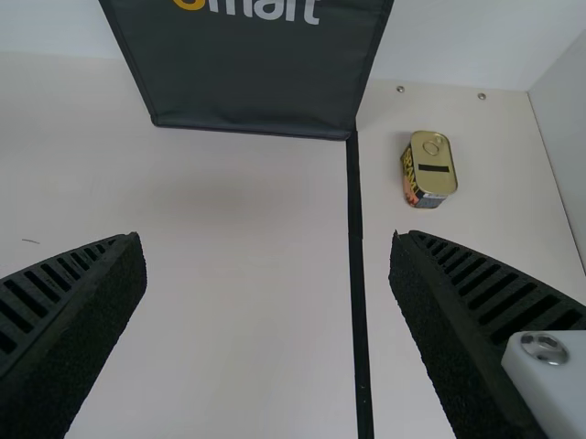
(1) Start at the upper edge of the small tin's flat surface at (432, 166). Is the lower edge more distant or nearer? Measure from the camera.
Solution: nearer
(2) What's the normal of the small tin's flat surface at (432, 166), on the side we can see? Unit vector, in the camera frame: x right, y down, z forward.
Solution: x=0.04, y=-0.44, z=-0.90
